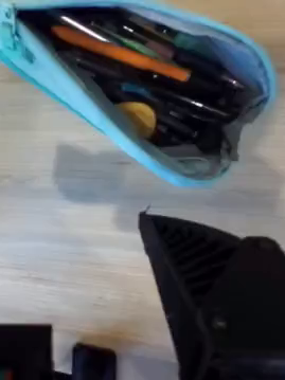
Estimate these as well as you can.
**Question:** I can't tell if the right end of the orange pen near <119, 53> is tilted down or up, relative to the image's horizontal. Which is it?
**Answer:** down

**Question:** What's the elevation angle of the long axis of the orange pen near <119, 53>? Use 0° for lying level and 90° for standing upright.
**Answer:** 2 degrees

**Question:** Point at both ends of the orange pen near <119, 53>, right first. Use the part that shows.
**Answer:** <189, 77> and <51, 30>

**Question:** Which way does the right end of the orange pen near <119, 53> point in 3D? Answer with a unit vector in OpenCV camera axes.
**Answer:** (0.92, 0.40, 0.00)

